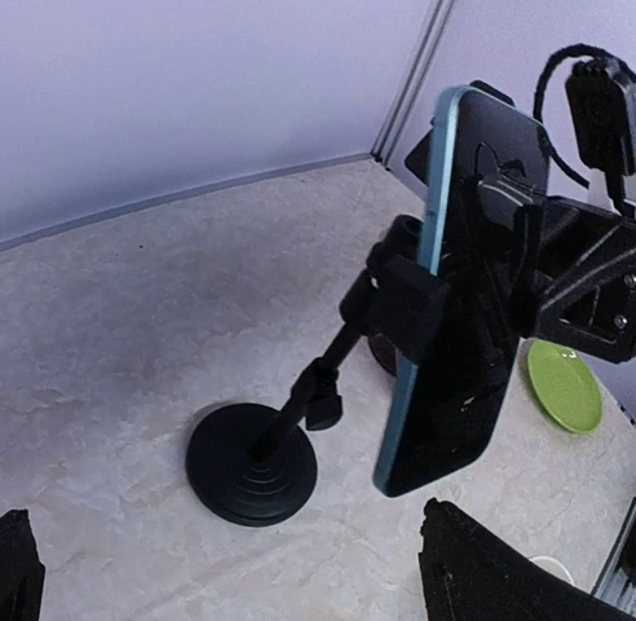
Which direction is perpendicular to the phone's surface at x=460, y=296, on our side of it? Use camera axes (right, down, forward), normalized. (0.54, 0.31, -0.78)
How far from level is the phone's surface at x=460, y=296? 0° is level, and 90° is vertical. 58°
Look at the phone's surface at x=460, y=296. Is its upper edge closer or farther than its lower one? closer
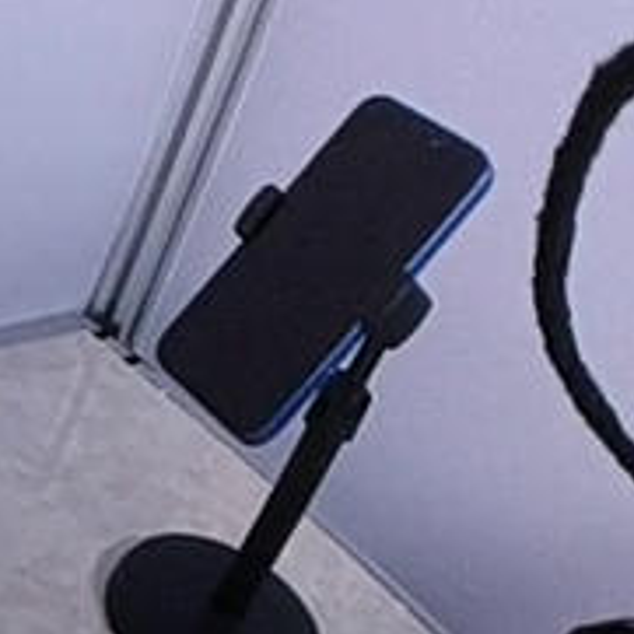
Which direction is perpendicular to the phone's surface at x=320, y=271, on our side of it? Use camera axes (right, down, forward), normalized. (-0.43, -0.46, -0.78)
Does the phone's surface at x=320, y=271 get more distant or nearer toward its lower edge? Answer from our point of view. nearer
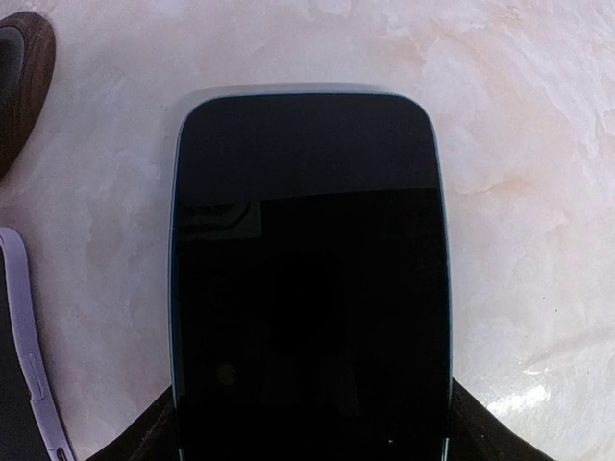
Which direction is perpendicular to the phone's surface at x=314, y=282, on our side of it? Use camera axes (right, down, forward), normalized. (0.02, -0.14, -0.99)
